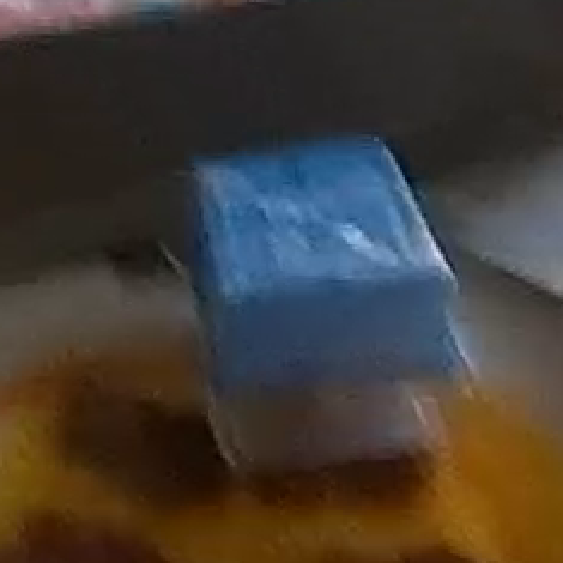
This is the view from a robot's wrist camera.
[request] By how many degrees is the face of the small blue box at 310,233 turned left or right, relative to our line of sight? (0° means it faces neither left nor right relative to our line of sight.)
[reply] 3 degrees left
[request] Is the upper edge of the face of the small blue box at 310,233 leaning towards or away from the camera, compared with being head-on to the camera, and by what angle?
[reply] 62 degrees away
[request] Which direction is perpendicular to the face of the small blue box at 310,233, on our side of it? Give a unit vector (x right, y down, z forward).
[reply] (-0.03, -0.86, -0.50)
